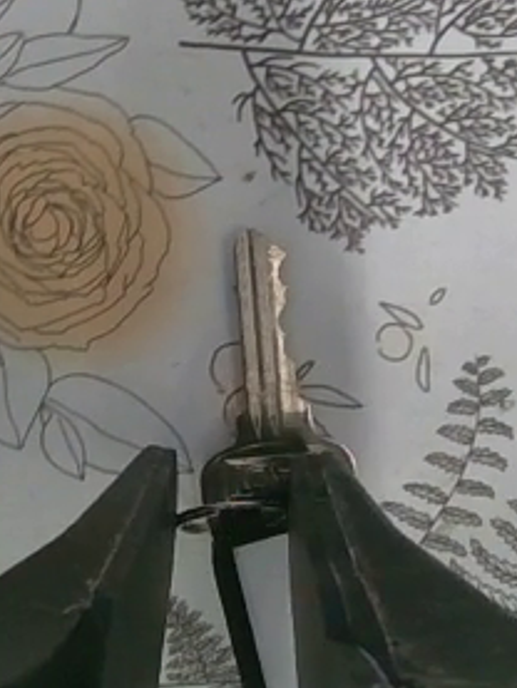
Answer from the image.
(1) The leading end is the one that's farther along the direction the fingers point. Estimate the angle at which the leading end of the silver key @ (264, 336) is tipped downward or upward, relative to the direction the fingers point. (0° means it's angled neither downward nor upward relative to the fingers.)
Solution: 46° upward
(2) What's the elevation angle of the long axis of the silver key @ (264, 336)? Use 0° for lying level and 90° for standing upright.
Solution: 2°
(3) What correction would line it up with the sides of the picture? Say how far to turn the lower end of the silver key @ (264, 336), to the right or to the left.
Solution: turn it 6° to the left
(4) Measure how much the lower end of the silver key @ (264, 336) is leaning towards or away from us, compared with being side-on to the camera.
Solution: 5° away from us
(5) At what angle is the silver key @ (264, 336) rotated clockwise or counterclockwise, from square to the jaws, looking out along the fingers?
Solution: 8° counterclockwise
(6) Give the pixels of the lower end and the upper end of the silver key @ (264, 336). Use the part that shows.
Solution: (275, 442) and (253, 231)
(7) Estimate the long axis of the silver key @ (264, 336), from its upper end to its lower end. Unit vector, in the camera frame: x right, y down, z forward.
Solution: [0.10, 0.99, 0.10]
